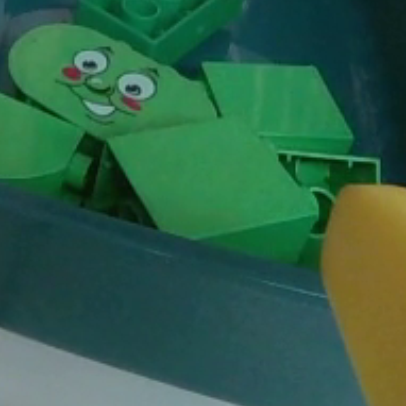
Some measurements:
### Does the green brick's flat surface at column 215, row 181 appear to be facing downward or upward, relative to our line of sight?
up

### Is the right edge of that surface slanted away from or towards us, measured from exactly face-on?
away

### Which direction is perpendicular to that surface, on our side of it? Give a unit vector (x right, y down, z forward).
x=0.21, y=-0.63, z=-0.75

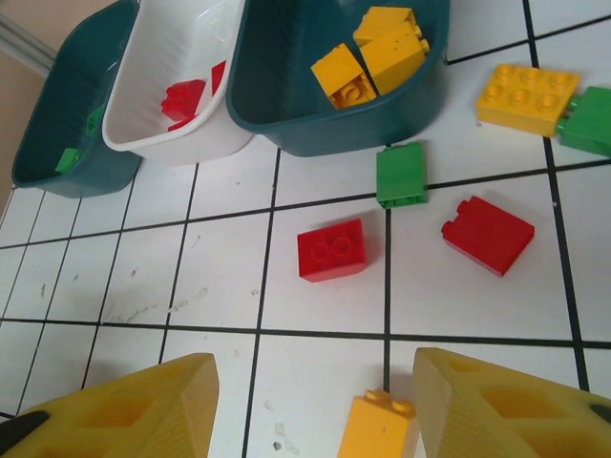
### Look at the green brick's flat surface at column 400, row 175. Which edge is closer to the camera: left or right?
right

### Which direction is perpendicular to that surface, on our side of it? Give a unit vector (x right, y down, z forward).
x=-0.47, y=-0.33, z=-0.82

